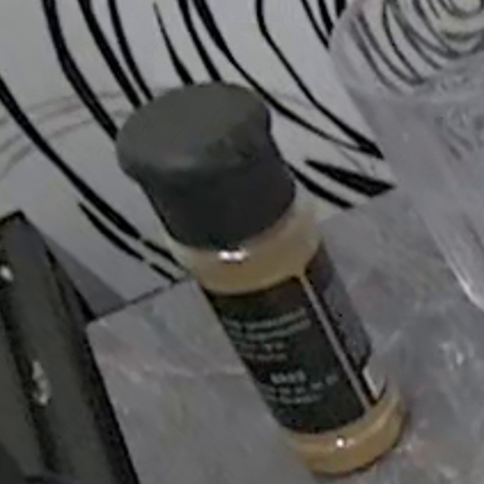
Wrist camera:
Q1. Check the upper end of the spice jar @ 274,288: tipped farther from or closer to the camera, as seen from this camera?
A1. closer

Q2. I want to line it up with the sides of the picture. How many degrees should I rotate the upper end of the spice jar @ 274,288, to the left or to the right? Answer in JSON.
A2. {"turn": "right", "degrees": 28}

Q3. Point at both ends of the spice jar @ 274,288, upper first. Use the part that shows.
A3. 169,90 and 369,468

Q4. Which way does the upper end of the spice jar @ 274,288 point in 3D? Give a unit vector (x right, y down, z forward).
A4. (-0.38, -0.80, -0.47)

